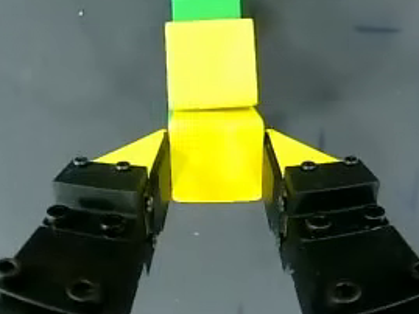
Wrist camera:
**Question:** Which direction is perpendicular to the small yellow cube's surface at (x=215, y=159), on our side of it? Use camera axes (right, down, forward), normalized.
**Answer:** x=-0.03, y=0.25, z=-0.97

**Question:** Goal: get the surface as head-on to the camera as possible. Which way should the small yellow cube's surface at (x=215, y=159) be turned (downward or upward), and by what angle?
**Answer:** Turn it 15° upward

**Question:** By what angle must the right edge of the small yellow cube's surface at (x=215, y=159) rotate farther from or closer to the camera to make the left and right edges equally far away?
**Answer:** Turn it 1° farther from the camera

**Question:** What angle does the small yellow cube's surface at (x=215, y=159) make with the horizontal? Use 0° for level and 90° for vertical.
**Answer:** 3°

